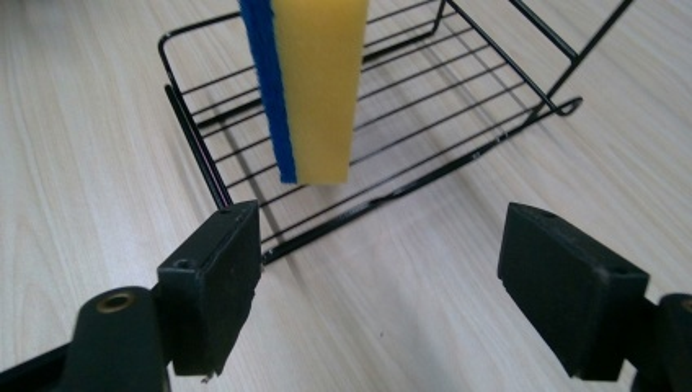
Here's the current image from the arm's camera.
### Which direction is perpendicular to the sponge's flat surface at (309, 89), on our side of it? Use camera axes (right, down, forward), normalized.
x=0.01, y=0.89, z=-0.45

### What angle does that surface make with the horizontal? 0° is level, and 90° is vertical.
87 degrees

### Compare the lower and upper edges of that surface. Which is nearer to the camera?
Upper

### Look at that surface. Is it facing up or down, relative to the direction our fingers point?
Down

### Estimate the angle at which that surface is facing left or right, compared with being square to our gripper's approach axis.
Right by 1 degree

